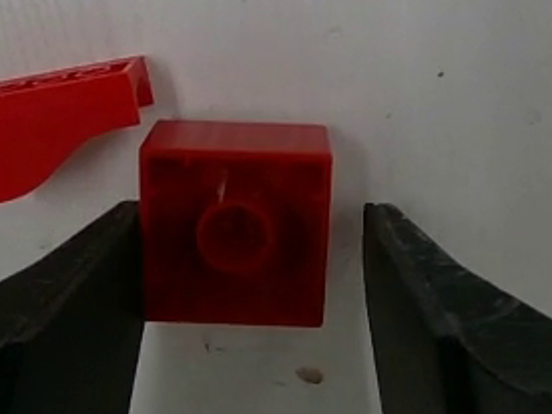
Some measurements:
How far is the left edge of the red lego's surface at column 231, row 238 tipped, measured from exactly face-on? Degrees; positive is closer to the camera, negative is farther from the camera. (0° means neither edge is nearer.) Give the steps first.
Normal (right, down, forward): x=-0.02, y=0.33, z=-0.94
Result: -4
